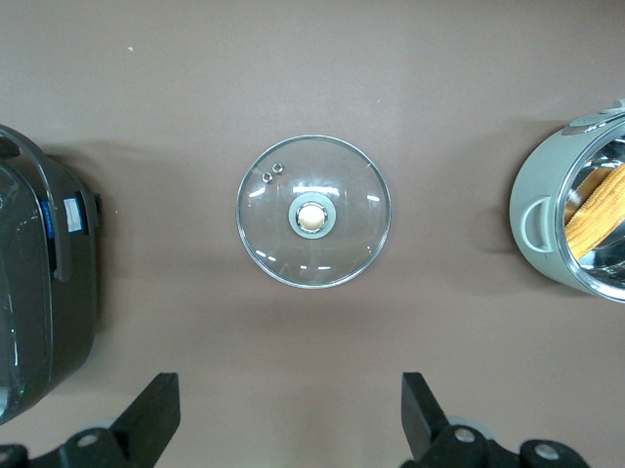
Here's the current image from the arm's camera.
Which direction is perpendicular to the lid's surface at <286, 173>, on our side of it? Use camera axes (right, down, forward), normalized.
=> x=-0.01, y=0.15, z=-0.99
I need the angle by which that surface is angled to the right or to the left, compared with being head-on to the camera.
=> 5 deg to the left
